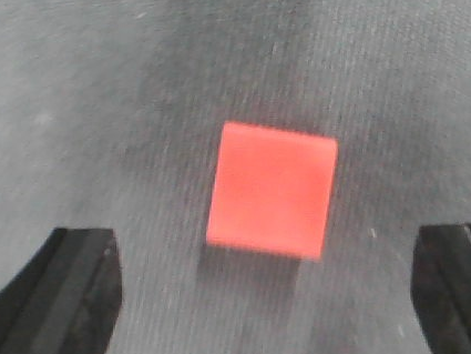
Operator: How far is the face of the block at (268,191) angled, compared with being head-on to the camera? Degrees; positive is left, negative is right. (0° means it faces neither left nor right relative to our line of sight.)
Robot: 3
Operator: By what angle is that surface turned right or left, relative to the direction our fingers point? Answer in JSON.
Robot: {"direction": "left", "degrees": 5}
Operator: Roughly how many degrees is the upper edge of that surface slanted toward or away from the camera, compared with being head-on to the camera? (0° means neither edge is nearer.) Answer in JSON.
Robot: {"direction": "toward", "degrees": 6}
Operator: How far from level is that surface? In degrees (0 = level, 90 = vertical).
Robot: 5°.
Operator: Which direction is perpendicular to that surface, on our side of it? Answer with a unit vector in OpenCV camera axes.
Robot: (-0.11, 0.08, -0.99)
